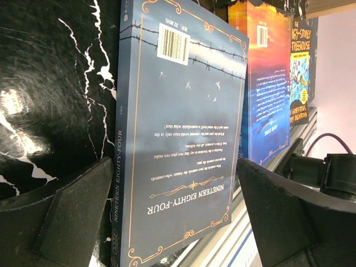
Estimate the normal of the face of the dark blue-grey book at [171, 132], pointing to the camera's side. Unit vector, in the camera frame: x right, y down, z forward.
[0.71, 0.12, -0.69]

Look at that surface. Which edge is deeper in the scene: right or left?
Right

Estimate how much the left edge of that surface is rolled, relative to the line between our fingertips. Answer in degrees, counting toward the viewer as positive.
45

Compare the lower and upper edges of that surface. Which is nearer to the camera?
Upper

